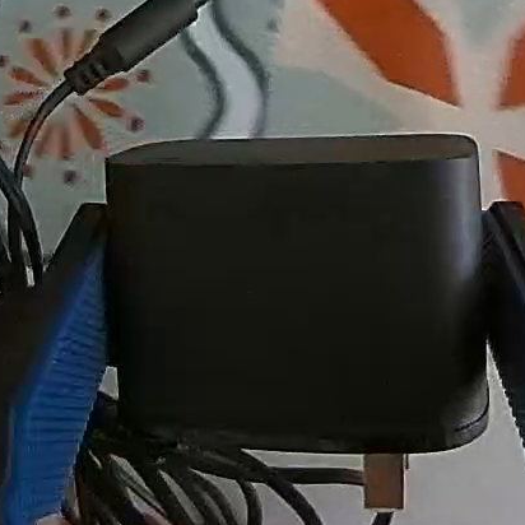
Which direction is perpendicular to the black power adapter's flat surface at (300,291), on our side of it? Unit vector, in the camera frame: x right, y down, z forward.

x=-0.13, y=0.05, z=-0.99

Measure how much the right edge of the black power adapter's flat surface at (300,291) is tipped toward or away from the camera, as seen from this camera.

5° toward

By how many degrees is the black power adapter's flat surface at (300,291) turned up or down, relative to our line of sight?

5° down

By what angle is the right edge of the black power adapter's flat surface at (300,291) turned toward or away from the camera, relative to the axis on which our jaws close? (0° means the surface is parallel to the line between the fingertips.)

5° toward

